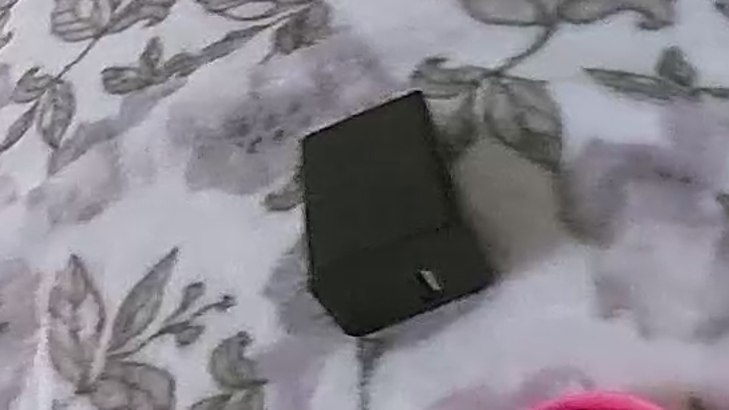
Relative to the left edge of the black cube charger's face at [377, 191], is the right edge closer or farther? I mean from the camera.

Closer

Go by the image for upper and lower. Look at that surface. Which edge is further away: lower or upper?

Upper

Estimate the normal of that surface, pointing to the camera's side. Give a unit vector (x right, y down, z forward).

x=-0.40, y=-0.59, z=-0.70

